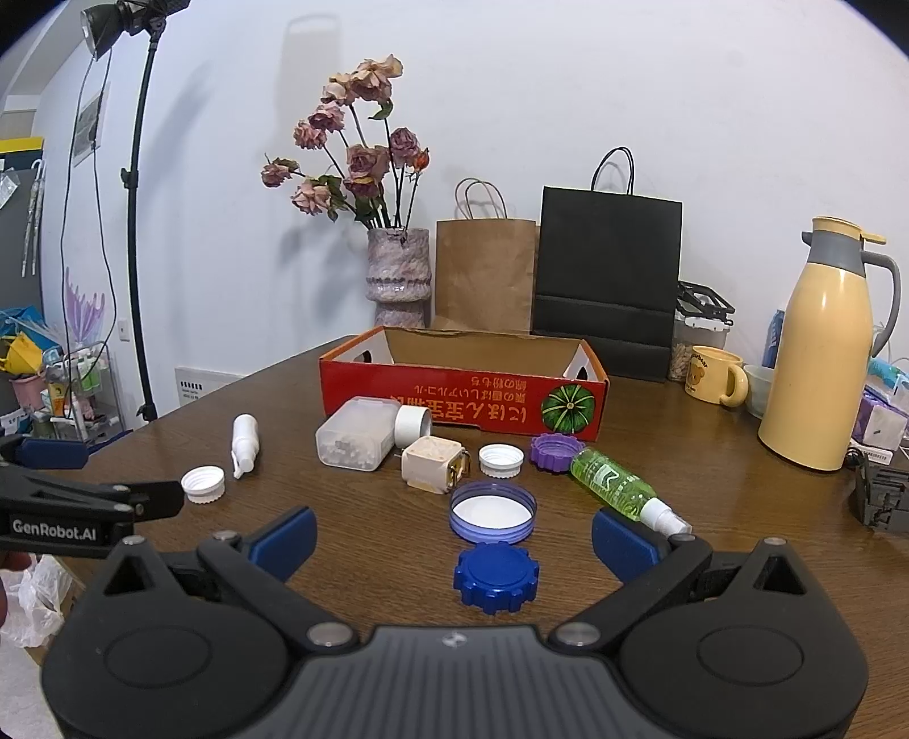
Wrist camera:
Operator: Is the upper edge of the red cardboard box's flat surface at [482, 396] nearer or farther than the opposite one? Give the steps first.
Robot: Normal (right, down, forward): x=-0.17, y=0.31, z=-0.93
Result: nearer
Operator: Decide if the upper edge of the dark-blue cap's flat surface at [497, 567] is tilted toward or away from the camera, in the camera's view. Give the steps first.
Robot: Normal (right, down, forward): x=0.04, y=-0.96, z=-0.27
Result: away from the camera
